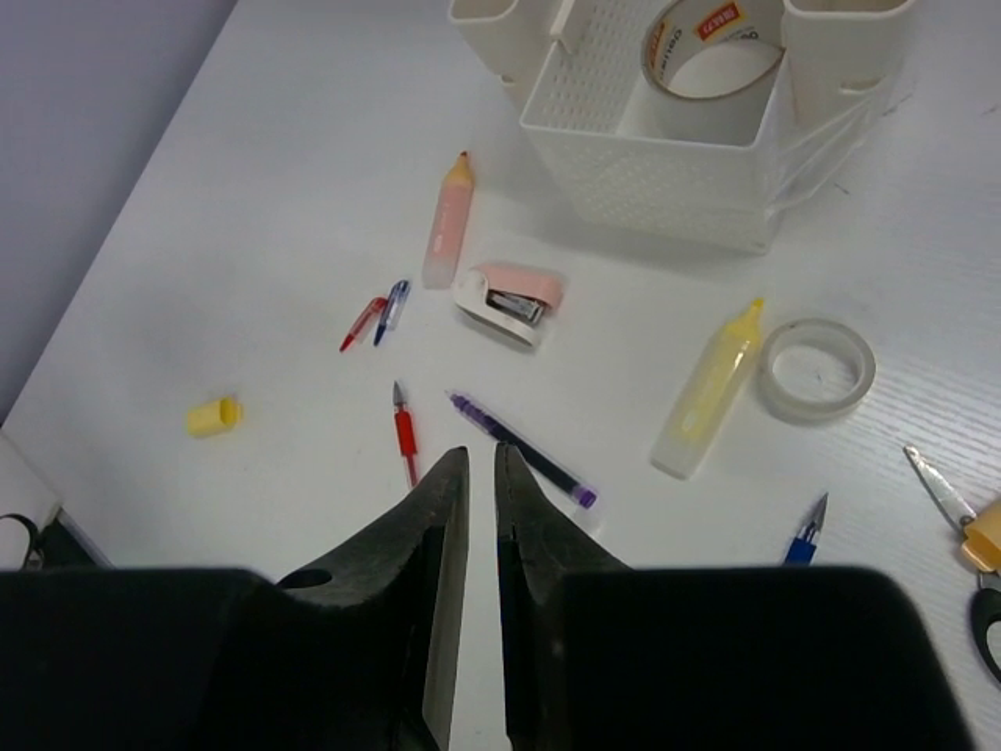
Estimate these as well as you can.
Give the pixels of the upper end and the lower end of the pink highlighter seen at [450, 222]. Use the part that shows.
[466, 152] and [435, 290]
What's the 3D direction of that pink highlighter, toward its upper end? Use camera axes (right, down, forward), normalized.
(0.19, -0.96, 0.20)
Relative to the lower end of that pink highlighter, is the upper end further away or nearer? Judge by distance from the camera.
further away
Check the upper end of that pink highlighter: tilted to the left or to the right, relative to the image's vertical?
right
